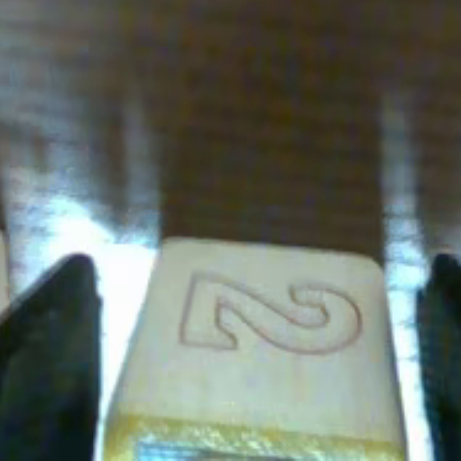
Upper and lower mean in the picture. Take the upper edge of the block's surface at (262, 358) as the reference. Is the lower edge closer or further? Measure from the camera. Closer.
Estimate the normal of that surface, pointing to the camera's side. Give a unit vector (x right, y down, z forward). (0.05, -0.81, -0.58)
